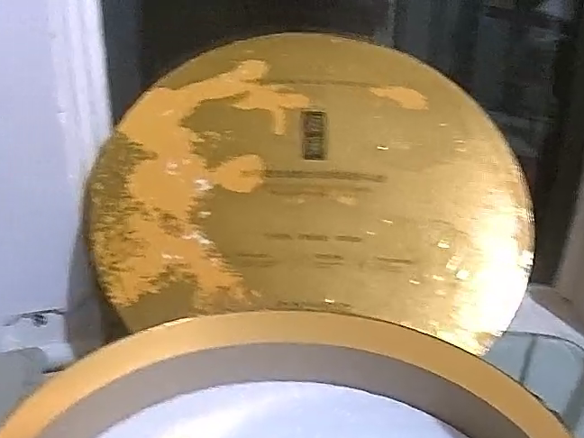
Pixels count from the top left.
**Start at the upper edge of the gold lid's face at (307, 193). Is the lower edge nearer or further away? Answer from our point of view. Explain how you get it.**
Normal (right, down, forward): [0.02, -0.31, -0.95]
Result: nearer

